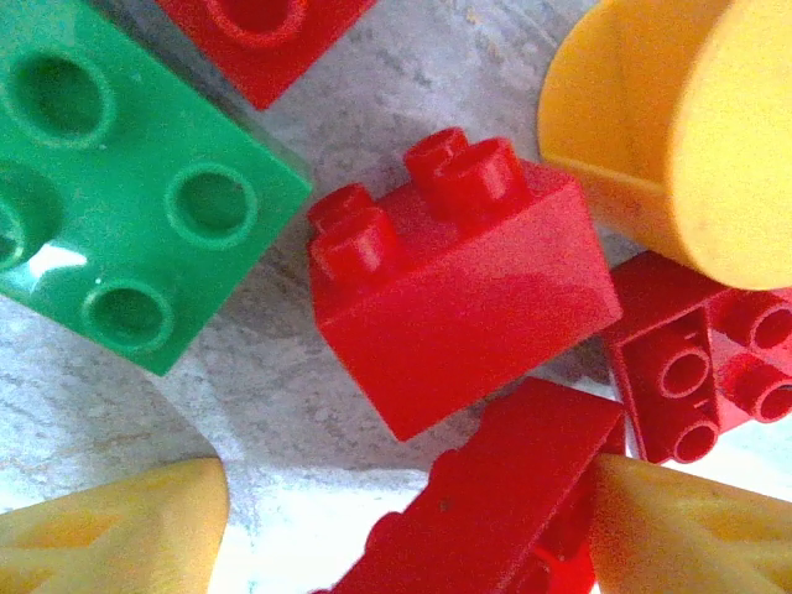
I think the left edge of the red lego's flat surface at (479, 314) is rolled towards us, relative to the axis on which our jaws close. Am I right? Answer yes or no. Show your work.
Normal (right, down, forward): x=0.17, y=0.36, z=-0.92
Line between the fingertips: x=1.00, y=-0.02, z=-0.01
Result: Yes
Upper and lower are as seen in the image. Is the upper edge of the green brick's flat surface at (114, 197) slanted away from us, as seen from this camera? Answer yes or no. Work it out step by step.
Normal (right, down, forward): x=0.22, y=0.38, z=-0.90
Result: No
